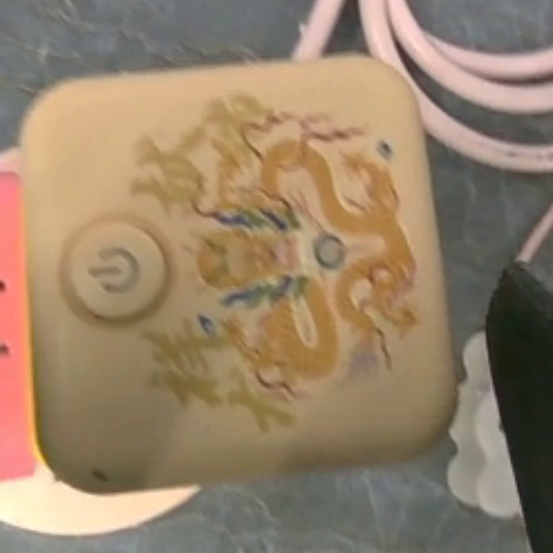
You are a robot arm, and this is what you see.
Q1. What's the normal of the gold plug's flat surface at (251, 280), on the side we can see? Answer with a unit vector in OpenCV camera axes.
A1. x=0.06, y=-0.09, z=-0.99

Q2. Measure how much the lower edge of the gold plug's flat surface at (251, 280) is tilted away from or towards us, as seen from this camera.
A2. towards us by 5 deg

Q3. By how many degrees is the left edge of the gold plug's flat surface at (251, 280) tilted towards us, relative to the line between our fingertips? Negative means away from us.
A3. 1

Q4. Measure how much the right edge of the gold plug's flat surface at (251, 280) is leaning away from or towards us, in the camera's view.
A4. away from us by 2 deg

